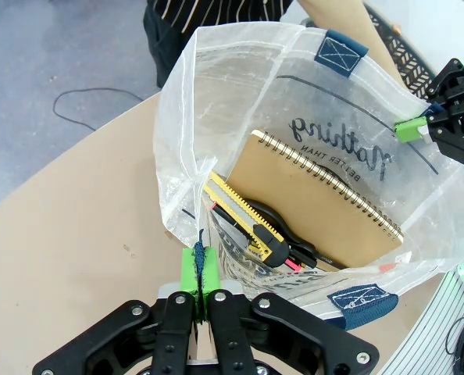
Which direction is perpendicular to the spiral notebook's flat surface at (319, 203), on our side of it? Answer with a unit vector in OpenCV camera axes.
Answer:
x=-0.38, y=0.65, z=-0.66
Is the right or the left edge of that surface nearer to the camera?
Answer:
Right
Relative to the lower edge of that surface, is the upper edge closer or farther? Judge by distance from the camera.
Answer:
Closer
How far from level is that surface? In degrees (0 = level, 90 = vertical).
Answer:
68 degrees
